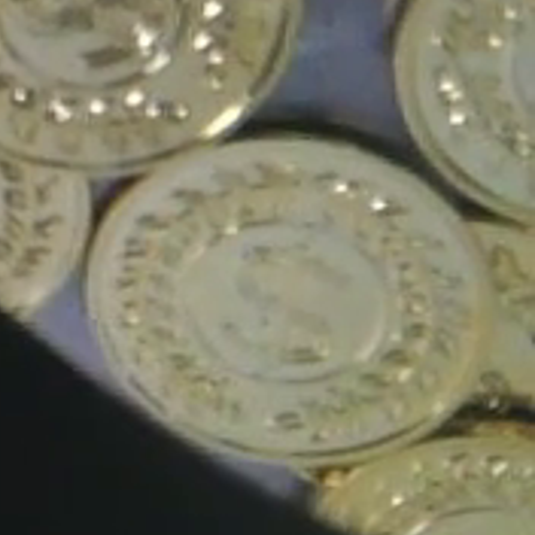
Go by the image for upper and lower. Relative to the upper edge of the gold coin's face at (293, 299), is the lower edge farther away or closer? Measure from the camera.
Farther away
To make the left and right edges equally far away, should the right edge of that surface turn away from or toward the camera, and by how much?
Turn it toward the camera by 12 degrees
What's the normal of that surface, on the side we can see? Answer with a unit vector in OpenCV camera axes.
x=0.17, y=0.53, z=-0.83
